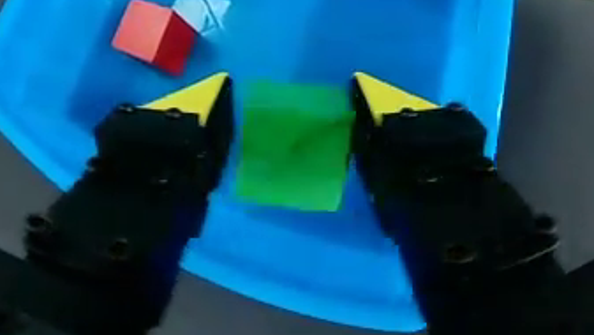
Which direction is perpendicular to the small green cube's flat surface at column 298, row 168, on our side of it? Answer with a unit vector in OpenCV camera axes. x=-0.14, y=0.57, z=-0.81
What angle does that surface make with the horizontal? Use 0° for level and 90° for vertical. 32°
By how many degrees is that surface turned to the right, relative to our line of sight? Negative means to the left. -9
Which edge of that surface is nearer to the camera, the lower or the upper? the upper edge
